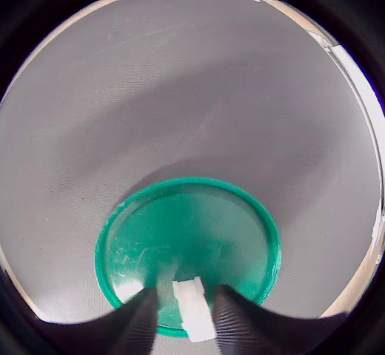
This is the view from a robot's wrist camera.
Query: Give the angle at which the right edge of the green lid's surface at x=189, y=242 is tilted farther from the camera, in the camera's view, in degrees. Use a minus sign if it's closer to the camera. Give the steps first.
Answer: Normal (right, down, forward): [0.13, 0.00, -0.99]
Result: 7
